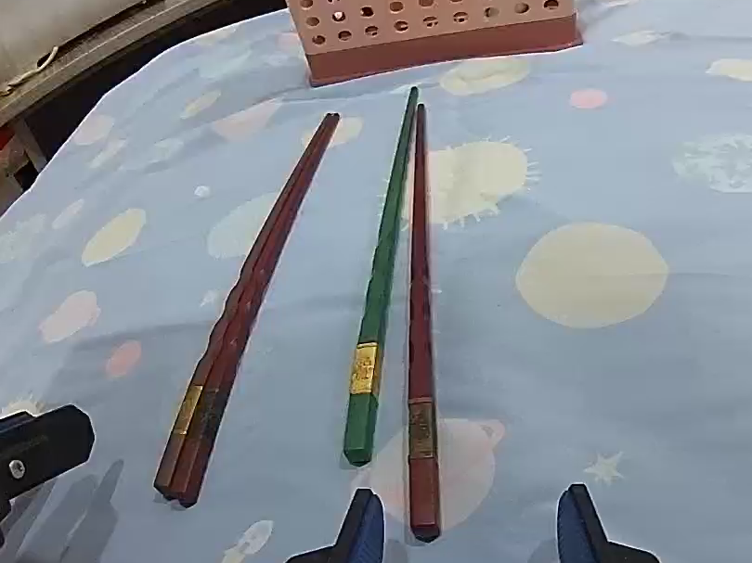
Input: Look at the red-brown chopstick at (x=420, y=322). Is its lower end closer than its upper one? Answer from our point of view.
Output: Yes
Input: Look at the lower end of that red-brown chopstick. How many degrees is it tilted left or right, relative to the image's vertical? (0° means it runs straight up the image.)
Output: 1° right
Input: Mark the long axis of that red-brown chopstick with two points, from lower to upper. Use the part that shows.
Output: (x=425, y=541) and (x=421, y=105)
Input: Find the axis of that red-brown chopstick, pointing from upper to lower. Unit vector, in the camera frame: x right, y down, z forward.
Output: [-0.05, 0.66, -0.75]
